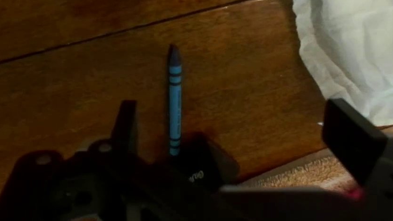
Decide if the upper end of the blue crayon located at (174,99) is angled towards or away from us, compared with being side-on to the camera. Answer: Towards us.
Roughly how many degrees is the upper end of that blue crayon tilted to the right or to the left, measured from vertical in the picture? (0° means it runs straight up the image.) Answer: 0°.
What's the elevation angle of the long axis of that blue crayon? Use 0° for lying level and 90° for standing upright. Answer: 1°.
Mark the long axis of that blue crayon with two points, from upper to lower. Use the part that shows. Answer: (174,44) and (175,156)
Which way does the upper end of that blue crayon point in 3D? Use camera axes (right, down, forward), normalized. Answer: (0.02, -0.85, -0.52)
